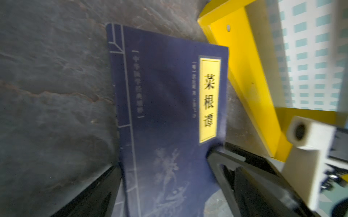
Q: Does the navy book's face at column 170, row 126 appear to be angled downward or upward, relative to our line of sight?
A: downward
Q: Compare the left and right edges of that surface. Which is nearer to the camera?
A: the left edge
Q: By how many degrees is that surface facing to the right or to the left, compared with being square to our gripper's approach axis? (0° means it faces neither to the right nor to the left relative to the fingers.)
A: to the right by 36°
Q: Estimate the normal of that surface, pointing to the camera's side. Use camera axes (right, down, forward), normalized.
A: (0.56, 0.13, -0.82)
